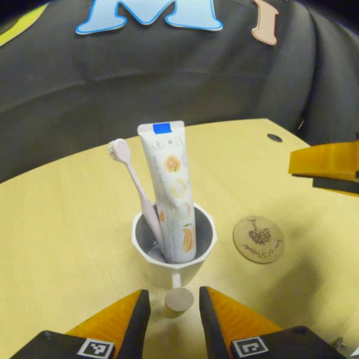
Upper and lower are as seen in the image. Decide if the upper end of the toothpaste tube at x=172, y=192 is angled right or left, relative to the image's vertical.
left
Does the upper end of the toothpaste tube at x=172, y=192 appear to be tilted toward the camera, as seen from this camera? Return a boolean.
true
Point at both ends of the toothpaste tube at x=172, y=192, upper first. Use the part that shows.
x=160, y=121 and x=183, y=262
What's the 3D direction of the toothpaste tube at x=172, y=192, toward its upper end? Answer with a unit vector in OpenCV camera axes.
(-0.13, -0.97, -0.18)
